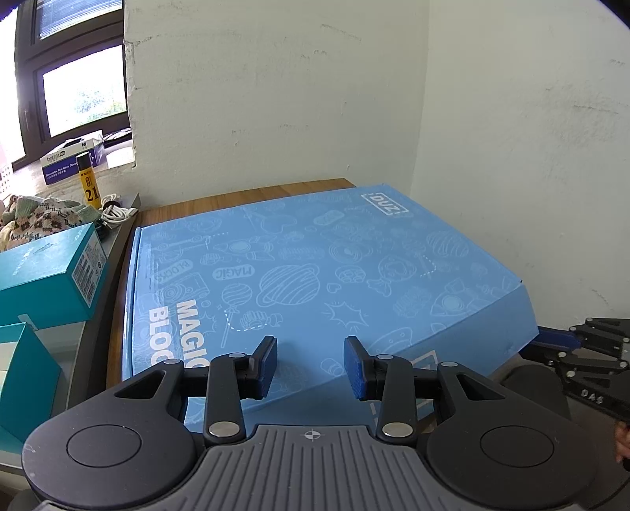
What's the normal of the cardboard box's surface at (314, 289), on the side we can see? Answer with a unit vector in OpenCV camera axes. x=0.04, y=-0.82, z=-0.57
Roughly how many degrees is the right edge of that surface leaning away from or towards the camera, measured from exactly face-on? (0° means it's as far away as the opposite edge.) away by 3 deg
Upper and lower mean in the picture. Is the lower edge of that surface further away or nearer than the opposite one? nearer
